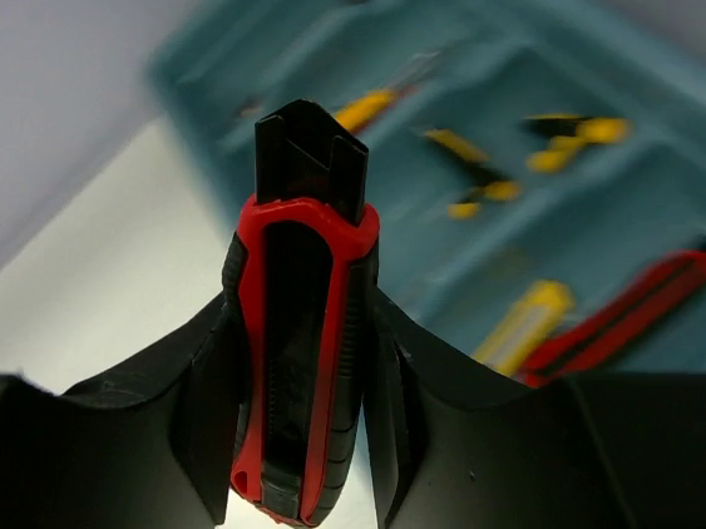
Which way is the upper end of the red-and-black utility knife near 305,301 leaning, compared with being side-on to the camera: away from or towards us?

towards

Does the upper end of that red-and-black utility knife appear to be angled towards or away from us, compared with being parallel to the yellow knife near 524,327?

towards

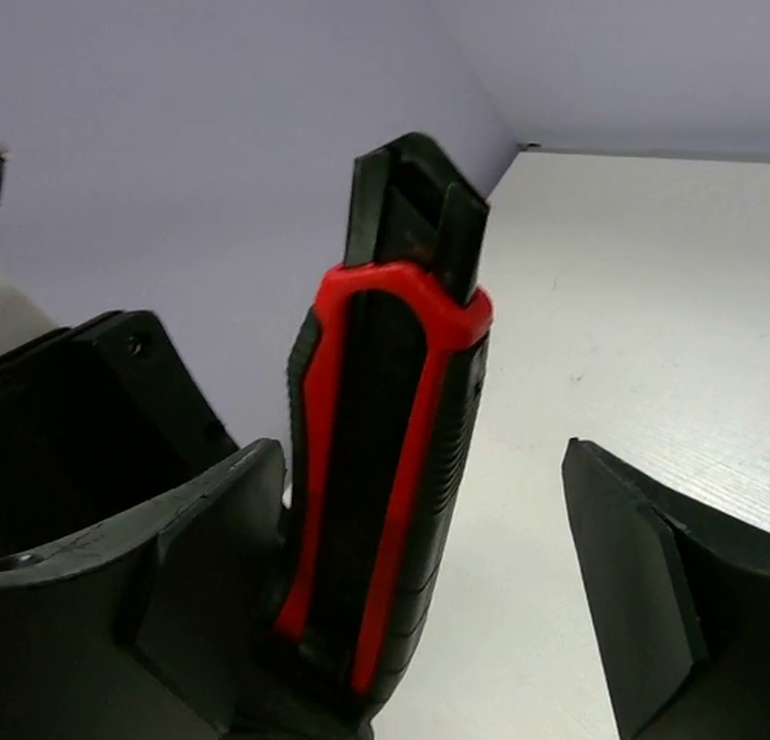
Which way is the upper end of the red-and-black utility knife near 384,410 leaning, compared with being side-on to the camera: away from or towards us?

towards

